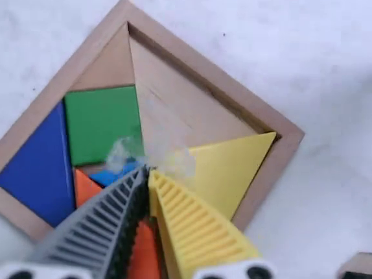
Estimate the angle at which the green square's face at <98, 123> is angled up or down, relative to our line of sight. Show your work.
Normal (right, down, forward): x=0.19, y=-0.05, z=-0.98
Result: up by 6 degrees

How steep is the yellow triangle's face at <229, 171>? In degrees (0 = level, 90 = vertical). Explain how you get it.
Normal (right, down, forward): x=0.18, y=-0.06, z=-0.98
Up: x=0.17, y=-0.03, z=-0.99
Result: 2 degrees

